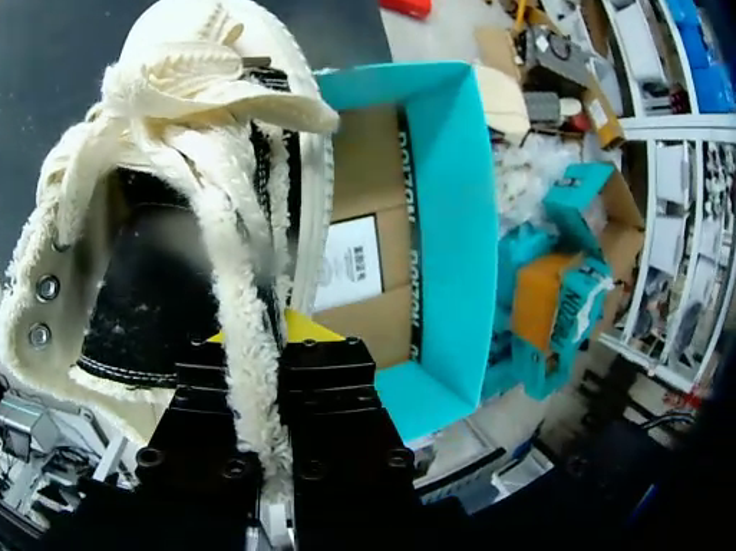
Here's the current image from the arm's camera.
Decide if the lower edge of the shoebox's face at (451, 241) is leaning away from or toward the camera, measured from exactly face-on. away
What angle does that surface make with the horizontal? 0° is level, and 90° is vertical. 79 deg
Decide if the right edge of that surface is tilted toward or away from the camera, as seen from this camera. toward
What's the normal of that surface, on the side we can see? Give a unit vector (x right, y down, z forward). x=-0.85, y=0.27, z=-0.44
